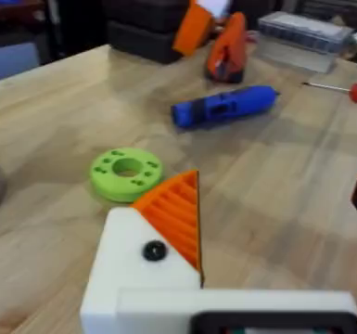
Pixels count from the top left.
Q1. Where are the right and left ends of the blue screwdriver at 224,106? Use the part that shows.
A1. 278,94 and 172,118

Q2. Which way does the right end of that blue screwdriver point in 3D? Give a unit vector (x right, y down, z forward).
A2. (0.89, -0.26, 0.37)

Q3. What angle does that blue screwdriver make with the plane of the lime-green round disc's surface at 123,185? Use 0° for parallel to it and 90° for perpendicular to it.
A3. 1°

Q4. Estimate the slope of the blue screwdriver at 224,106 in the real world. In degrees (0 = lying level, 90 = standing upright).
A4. 2°

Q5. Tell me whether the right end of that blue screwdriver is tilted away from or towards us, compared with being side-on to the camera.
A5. Away

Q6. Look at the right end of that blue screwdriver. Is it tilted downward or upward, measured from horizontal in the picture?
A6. Up

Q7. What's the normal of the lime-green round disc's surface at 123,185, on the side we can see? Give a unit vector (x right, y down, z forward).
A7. (0.05, -0.78, -0.62)

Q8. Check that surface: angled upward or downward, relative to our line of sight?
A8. Up

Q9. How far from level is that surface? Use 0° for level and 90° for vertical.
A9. 1°

